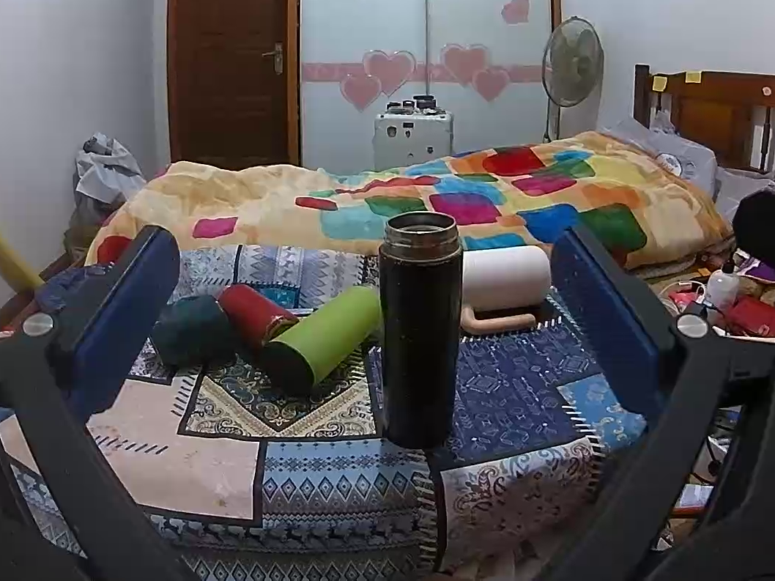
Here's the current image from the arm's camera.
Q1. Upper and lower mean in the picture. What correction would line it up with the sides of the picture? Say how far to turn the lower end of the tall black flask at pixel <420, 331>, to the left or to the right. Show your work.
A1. Ends: lower <417, 448>; upper <420, 211>
Result: Turn it 1 deg to the right

